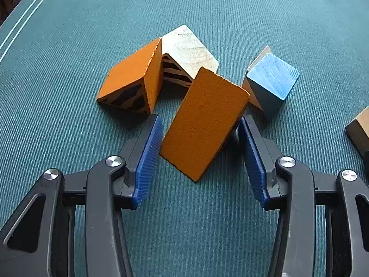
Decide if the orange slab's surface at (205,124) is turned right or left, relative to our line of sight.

left

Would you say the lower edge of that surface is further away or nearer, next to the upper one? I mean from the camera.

further away

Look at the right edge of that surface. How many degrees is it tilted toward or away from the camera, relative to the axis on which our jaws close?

25° toward

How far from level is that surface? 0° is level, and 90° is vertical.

45°

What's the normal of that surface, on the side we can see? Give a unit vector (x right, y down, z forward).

[-0.47, 0.25, -0.85]

